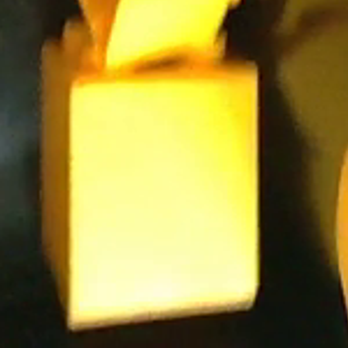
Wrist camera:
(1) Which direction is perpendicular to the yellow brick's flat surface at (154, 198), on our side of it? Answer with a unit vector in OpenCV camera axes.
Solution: (0.26, 0.33, -0.91)
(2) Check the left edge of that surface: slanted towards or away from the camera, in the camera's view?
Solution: towards
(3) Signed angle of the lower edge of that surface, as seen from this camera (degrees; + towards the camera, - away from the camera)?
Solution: -21
